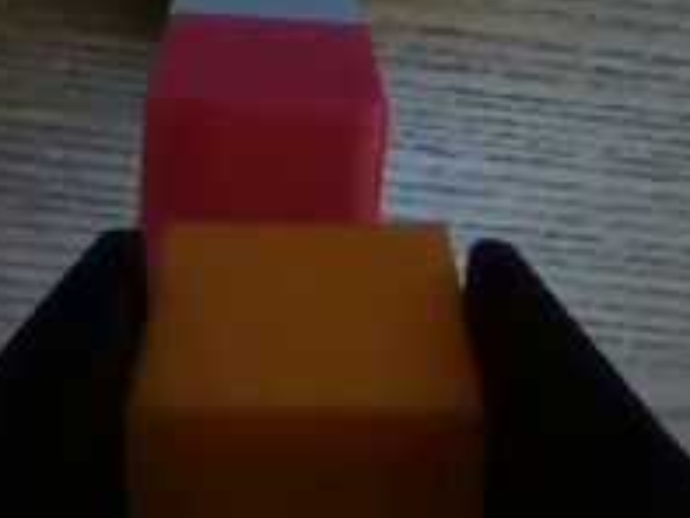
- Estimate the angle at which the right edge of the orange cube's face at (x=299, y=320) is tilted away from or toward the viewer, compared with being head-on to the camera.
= Away from the viewer by 2°.
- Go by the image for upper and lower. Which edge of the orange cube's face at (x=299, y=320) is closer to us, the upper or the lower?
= The lower edge.
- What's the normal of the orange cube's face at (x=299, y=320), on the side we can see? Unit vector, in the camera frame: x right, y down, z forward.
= [0.05, -0.72, -0.69]
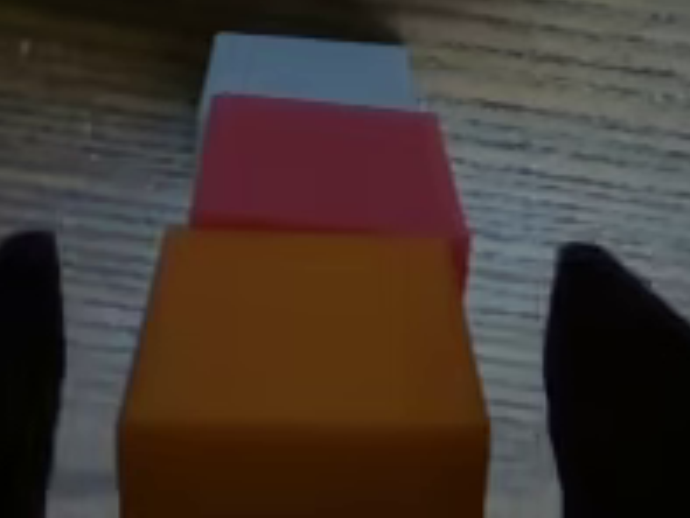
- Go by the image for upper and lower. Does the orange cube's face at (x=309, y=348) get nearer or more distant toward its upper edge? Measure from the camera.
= More distant.
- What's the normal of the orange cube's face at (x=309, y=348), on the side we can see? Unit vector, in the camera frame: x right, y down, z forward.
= [0.07, -0.81, -0.59]
